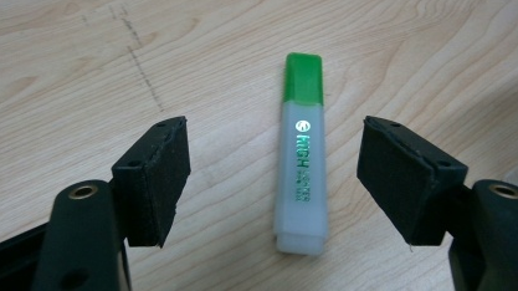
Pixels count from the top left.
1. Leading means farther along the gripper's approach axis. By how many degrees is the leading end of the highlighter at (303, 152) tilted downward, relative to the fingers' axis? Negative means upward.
-45
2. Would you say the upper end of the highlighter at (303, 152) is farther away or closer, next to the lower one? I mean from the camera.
Farther away
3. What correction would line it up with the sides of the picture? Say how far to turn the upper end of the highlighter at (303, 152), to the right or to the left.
0 degrees
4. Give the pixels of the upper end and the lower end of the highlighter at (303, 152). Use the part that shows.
(302, 53) and (302, 254)
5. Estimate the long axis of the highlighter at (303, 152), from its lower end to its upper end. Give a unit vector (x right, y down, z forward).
[0.08, -0.89, 0.45]
